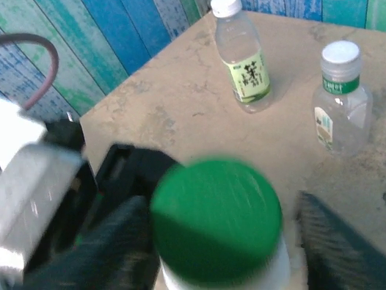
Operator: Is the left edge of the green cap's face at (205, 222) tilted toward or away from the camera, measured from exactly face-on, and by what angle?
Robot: Away from the camera by 4°.
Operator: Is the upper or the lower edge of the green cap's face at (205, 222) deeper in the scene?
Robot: The upper edge.
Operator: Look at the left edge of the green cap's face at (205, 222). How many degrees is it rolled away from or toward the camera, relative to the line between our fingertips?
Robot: Away from the camera by 1°.
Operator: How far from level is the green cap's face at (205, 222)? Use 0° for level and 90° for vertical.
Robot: 18°.
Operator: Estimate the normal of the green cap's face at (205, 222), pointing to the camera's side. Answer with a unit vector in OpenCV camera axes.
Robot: (-0.11, -0.44, -0.89)
